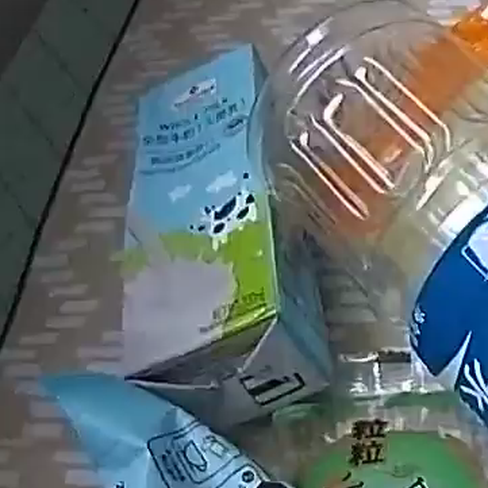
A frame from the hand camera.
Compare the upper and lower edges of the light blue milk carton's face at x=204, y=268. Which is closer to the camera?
the lower edge
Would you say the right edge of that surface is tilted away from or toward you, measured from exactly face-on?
toward me
